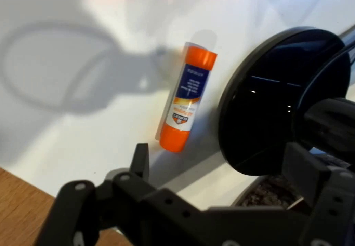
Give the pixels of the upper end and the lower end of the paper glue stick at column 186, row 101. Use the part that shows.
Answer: column 202, row 48 and column 170, row 151
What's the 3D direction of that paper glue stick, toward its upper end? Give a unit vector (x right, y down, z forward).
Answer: (0.28, -0.91, -0.30)
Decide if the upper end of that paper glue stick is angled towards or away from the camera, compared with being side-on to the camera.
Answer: Towards the camera
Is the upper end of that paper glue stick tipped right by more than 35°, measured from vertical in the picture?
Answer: No
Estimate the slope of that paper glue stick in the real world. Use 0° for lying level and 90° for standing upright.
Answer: 0°
